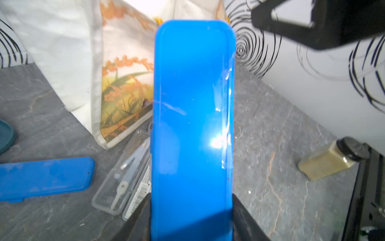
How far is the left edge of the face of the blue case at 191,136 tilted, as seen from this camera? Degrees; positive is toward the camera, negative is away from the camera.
-1
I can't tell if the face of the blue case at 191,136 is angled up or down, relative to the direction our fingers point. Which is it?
up
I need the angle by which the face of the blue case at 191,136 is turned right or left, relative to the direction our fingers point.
2 deg left
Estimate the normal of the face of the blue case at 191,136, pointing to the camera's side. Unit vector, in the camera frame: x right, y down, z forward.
(-0.02, -0.03, -1.00)
